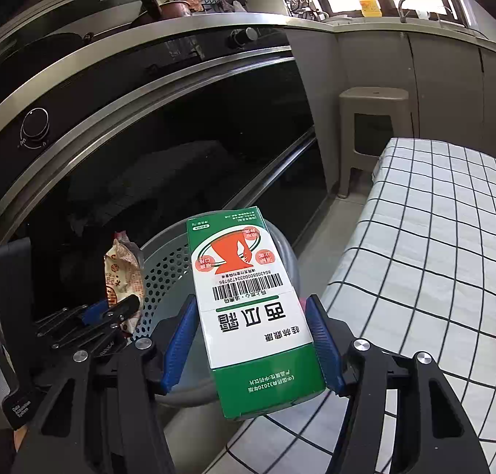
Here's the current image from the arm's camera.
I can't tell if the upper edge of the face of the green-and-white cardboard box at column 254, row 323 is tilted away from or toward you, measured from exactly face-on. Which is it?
away
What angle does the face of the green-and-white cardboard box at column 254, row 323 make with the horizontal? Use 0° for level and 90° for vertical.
22°
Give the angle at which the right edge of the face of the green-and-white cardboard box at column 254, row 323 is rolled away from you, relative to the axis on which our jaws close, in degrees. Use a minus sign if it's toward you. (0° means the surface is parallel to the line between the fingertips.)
1
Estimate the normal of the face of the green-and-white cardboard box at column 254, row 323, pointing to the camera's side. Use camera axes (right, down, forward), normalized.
[0.01, -0.64, -0.77]
